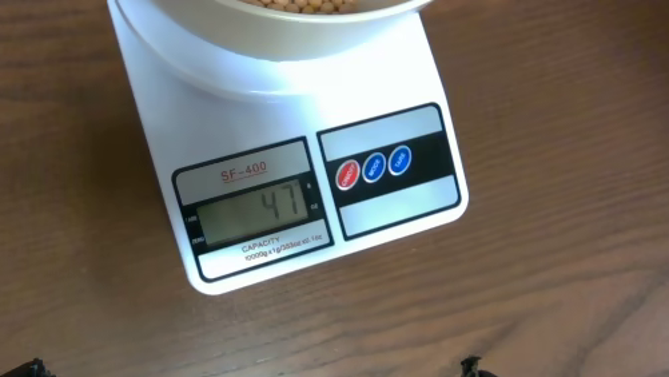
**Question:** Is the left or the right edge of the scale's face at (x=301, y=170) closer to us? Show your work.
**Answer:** Normal (right, down, forward): [0.32, -0.09, -0.94]
Result: left

